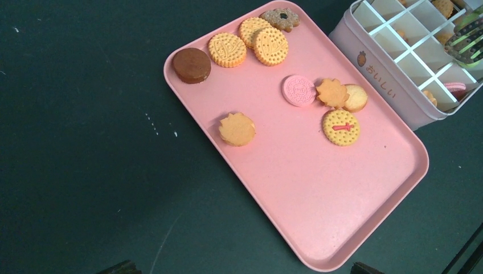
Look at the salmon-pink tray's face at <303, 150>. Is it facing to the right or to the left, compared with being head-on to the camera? Right
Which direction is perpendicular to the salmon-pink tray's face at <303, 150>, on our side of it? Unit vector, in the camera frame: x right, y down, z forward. x=0.15, y=-0.29, z=-0.94
